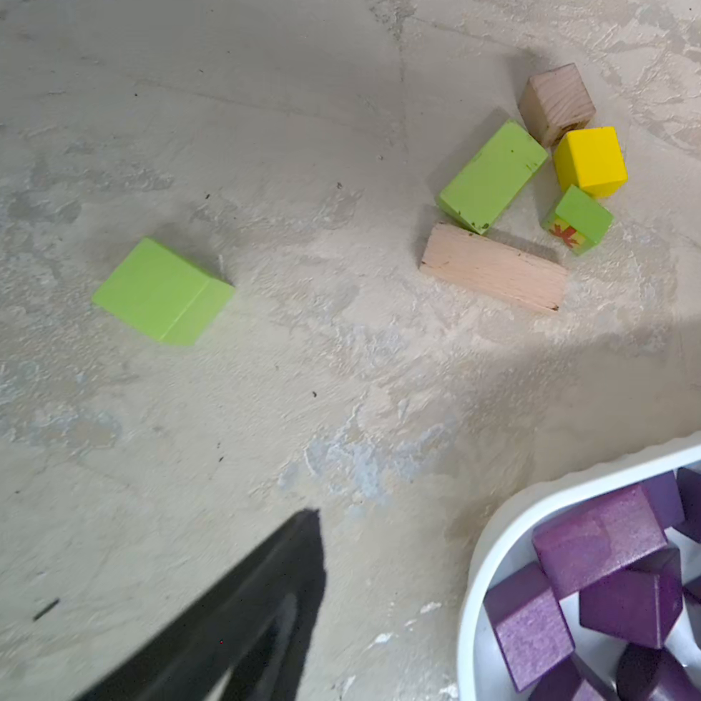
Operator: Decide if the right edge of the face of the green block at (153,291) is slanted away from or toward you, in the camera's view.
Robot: toward
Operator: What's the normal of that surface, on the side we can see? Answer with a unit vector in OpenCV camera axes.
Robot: x=-0.14, y=-0.04, z=-0.99
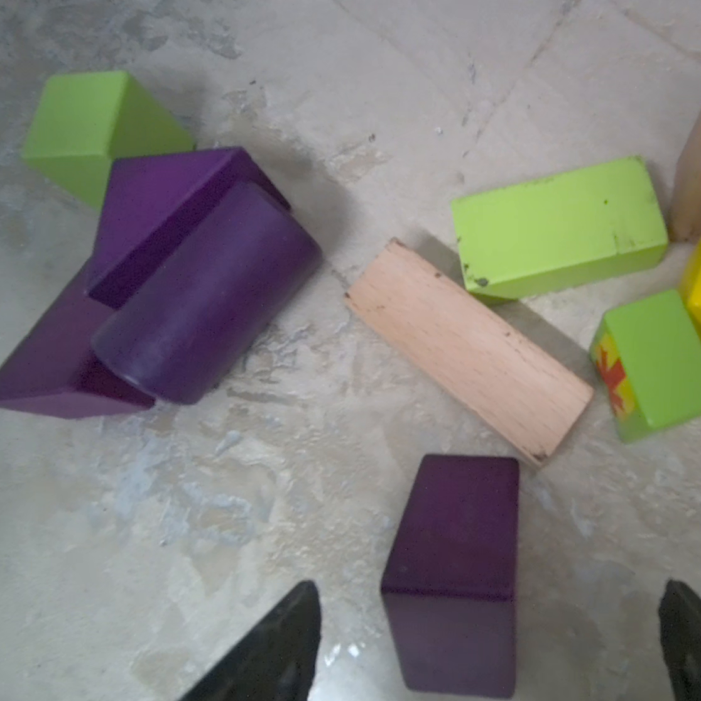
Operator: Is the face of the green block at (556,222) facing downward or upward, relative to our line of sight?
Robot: up
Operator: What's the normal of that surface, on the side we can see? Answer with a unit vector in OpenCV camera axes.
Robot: x=-0.38, y=-0.31, z=-0.87
